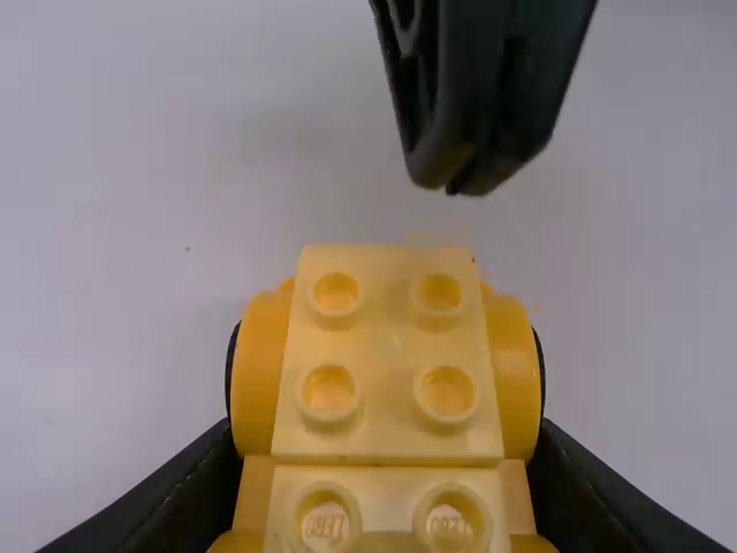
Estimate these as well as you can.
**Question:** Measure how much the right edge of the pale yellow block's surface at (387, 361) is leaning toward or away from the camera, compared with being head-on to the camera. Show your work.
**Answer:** Normal (right, down, forward): x=0.00, y=-0.51, z=-0.86
Result: 2° away from the camera

